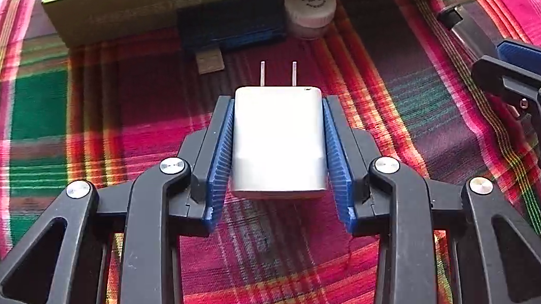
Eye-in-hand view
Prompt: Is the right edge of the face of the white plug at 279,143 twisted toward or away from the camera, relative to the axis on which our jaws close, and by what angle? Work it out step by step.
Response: Normal (right, down, forward): x=0.04, y=-0.29, z=-0.96
Line between the fingertips: x=1.00, y=0.00, z=0.00
Result: 2° away from the camera

